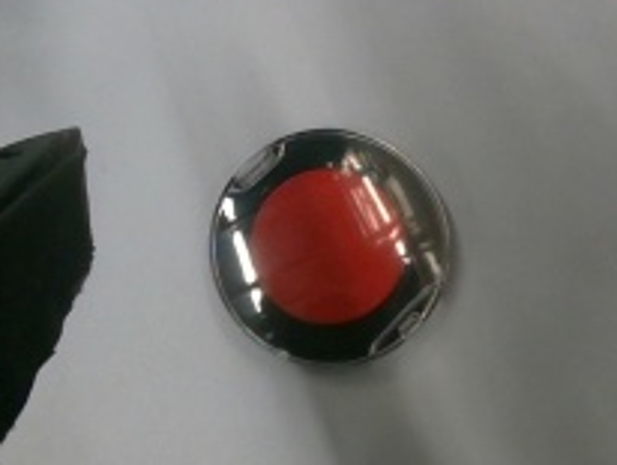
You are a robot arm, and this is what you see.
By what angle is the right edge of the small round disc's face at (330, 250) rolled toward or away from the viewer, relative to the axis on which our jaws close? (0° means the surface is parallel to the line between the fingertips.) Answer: 6° toward
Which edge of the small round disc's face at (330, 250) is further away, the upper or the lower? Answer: Upper
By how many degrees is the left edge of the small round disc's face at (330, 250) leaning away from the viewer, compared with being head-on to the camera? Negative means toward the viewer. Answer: 3
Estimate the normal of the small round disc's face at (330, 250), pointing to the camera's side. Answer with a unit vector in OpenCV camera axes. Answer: (-0.09, -0.20, -0.98)
